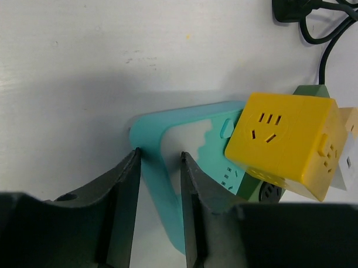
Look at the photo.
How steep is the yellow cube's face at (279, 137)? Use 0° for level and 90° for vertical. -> 78°.
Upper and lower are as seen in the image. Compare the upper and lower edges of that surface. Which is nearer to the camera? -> The lower edge.
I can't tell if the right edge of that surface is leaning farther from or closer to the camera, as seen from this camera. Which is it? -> Closer to the camera.
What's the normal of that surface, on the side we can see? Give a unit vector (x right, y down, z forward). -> [-0.60, -0.37, -0.71]
